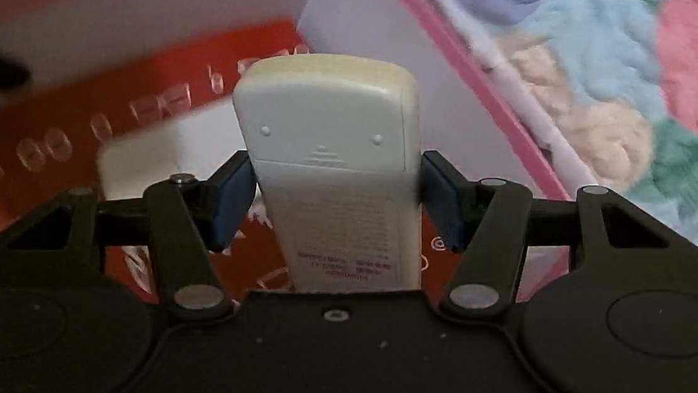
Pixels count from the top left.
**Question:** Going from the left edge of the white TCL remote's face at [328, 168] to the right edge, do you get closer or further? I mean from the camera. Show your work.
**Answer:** Normal (right, down, forward): x=-0.15, y=0.57, z=-0.81
Result: closer

